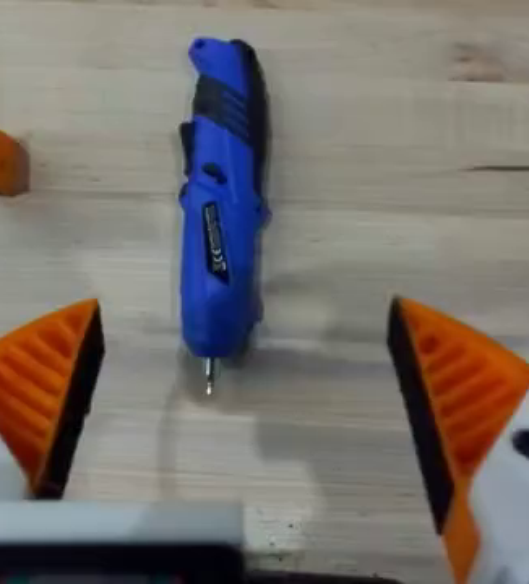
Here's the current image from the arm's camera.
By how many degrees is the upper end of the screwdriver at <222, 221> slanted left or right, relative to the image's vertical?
right by 3 deg

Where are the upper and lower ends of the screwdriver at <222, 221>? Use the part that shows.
<230, 39> and <214, 393>

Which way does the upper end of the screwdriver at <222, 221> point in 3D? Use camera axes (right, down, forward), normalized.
(0.04, -1.00, 0.06)

